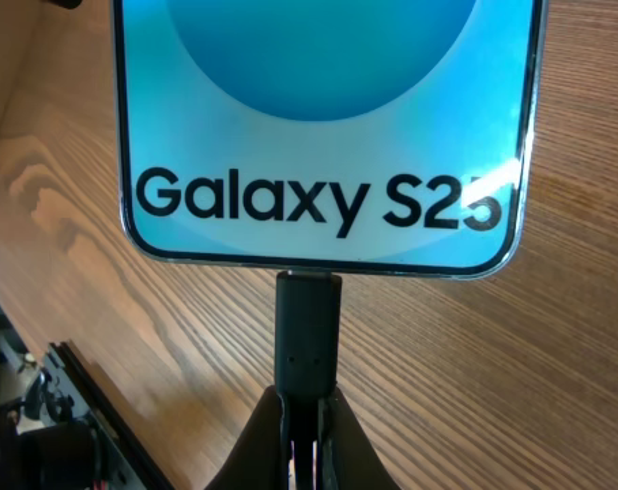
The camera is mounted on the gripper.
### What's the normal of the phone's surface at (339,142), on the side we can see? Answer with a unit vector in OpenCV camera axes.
(-0.10, 0.20, -0.97)

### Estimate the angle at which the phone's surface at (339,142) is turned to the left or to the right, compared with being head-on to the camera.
2 degrees left

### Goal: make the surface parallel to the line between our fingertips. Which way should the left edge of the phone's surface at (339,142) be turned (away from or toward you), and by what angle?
Turn it 6 degrees toward me

